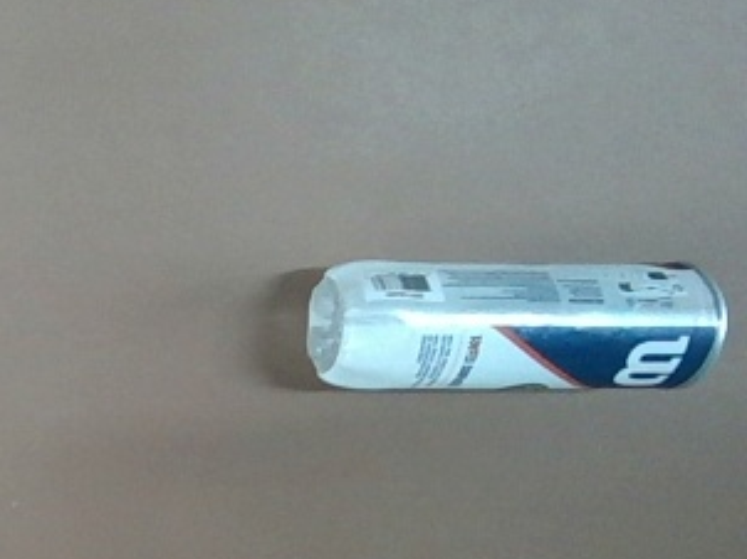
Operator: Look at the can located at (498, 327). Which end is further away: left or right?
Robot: right
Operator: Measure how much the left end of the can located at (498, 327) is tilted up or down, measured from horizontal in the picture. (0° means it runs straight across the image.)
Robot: 2° down
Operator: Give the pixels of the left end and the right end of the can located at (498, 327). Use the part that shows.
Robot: (308, 332) and (726, 320)
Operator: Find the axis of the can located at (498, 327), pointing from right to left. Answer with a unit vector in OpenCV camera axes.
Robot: [-0.92, 0.00, -0.39]
